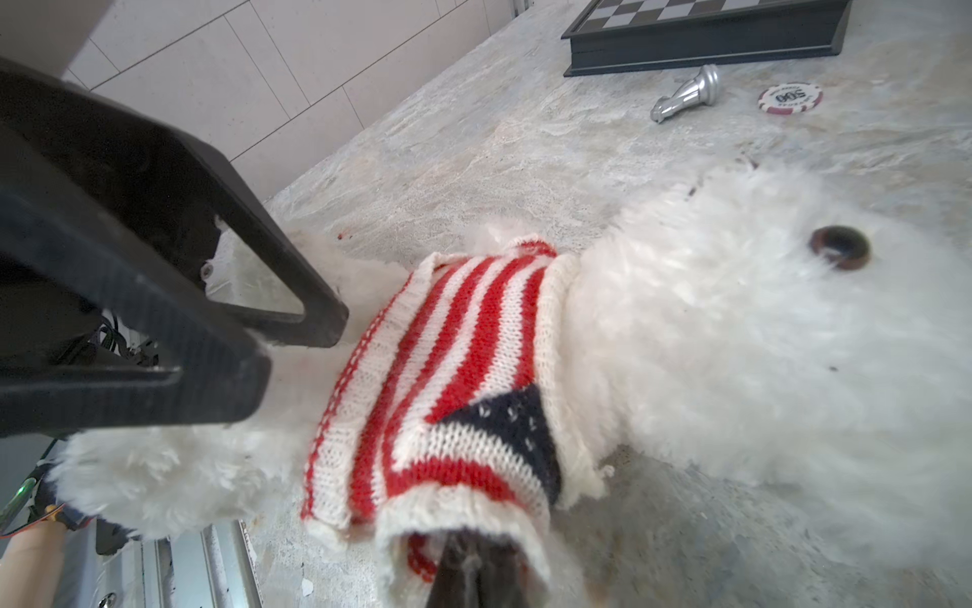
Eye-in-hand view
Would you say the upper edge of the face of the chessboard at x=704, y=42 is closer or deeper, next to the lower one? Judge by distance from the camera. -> Closer
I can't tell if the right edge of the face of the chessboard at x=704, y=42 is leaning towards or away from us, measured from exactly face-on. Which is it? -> Towards
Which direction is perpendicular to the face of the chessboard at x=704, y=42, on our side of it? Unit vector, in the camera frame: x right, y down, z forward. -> [-0.52, 0.70, -0.49]
